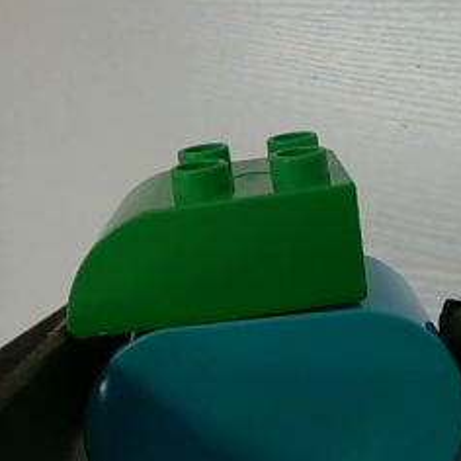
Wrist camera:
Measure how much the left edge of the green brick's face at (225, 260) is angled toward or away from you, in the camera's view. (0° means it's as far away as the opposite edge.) away by 1 degree
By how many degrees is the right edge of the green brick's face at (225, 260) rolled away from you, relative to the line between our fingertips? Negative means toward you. 3
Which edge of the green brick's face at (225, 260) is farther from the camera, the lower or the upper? lower
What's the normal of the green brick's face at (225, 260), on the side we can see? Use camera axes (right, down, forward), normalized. (-0.01, 0.24, -0.97)
